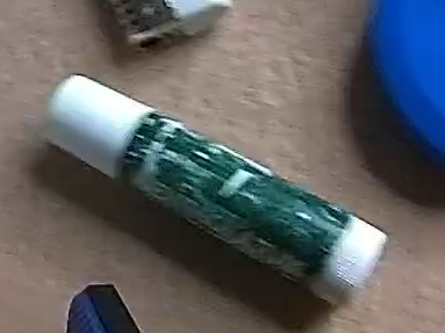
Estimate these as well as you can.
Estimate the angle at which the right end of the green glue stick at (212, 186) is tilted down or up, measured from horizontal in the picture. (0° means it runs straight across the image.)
28° down
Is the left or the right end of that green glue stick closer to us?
right
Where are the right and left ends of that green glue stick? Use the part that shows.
(370, 274) and (50, 100)
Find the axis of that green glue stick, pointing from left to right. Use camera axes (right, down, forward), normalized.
[0.87, 0.45, -0.20]
